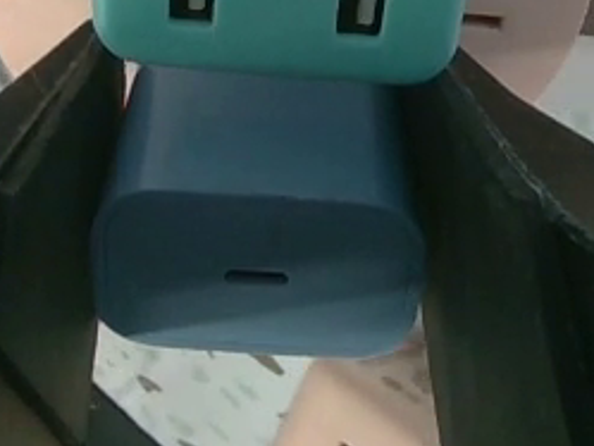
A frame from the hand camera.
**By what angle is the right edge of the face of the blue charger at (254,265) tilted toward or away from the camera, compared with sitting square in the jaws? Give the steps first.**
Normal (right, down, forward): x=0.02, y=0.68, z=-0.73
Line between the fingertips: x=1.00, y=0.00, z=0.03
Result: 0°

